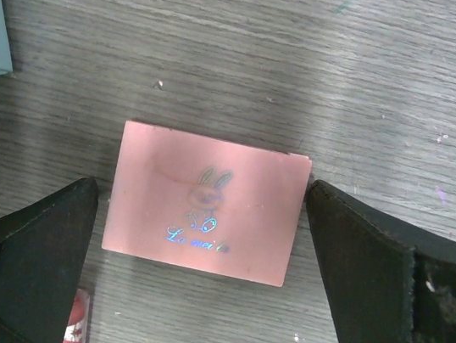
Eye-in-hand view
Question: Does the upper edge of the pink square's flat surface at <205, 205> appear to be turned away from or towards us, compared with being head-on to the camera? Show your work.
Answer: Normal (right, down, forward): x=0.09, y=0.13, z=-0.99
Result: Towards.

